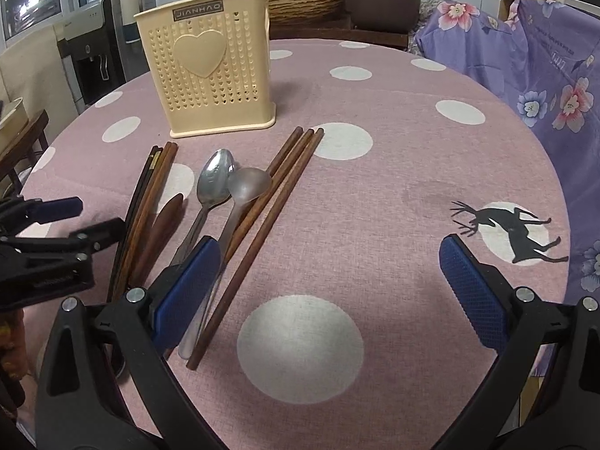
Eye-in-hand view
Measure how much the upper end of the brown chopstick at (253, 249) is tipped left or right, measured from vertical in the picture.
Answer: 29° right.
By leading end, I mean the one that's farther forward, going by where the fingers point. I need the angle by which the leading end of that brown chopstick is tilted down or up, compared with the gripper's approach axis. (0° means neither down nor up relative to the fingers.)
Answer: 25° up.
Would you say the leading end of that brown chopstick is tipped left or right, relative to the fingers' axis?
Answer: Right.
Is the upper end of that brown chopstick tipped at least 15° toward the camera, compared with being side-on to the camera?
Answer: No.
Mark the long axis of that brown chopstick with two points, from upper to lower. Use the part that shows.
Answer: (322, 128) and (190, 369)
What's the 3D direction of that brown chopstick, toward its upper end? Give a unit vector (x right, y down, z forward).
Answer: [0.36, -0.76, 0.54]
